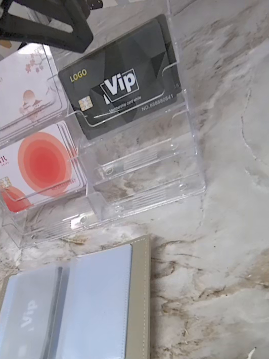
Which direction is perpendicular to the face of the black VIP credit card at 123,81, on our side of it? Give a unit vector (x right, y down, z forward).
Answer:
[-0.16, 0.35, -0.92]
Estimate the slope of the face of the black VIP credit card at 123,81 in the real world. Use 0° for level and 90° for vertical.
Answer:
68 degrees
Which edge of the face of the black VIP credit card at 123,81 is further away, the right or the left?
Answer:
Left
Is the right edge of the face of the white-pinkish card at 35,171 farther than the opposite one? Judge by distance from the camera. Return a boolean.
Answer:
False
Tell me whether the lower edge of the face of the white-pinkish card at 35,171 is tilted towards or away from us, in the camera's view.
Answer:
Away
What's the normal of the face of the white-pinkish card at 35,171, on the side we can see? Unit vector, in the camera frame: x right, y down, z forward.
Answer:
[-0.16, 0.28, -0.95]
